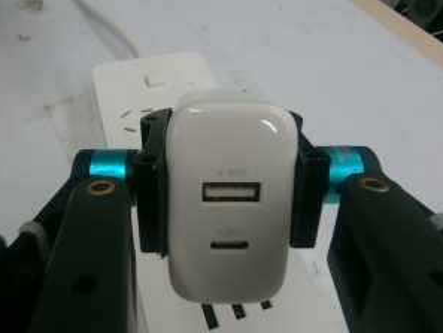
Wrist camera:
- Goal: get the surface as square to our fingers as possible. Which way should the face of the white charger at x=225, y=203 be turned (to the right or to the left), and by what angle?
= Turn it 1 deg to the right.
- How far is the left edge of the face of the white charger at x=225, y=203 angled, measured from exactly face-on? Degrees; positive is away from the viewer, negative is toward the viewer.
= -5
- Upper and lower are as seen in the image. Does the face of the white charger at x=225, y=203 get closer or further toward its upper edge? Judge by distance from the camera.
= Closer.
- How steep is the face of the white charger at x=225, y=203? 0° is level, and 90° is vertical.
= 47 deg.
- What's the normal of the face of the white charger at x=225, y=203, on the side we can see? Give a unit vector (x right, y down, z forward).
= x=0.08, y=0.24, z=-0.97
